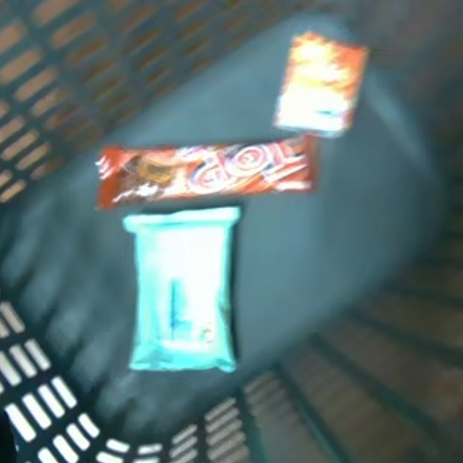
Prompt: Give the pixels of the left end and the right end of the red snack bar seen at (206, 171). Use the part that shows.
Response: (94, 179) and (316, 164)

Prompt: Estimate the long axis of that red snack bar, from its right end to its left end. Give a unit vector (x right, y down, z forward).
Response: x=-1.00, y=0.07, z=0.02

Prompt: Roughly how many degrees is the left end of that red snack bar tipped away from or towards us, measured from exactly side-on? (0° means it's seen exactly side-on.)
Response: Away from us by 3°.

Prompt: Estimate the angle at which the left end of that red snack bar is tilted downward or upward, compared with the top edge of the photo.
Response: Downward by 4°.

